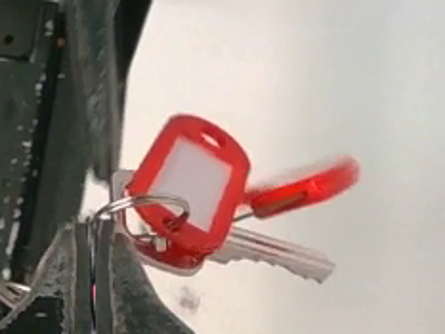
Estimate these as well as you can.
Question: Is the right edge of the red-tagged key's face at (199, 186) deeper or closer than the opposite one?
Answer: Deeper.

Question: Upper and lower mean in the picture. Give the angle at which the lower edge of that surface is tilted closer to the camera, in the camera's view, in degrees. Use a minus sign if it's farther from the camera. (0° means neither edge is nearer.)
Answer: 53

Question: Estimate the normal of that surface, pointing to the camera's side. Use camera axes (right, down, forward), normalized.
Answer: (0.25, -0.79, -0.57)

